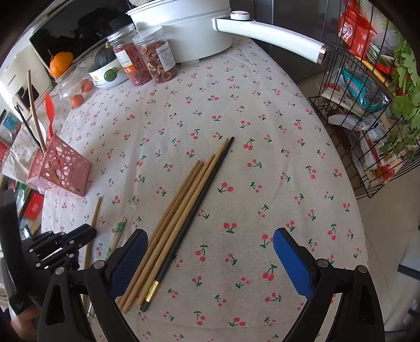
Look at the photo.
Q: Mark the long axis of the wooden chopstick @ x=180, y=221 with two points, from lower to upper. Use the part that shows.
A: x=138, y=303 and x=226, y=138
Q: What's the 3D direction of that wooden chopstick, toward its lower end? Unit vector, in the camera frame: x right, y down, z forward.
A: (-0.46, 0.82, -0.33)
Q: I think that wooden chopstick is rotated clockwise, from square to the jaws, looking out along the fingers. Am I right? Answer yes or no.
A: yes
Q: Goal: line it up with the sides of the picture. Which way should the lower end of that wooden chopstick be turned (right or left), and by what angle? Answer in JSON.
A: {"turn": "right", "degrees": 28}
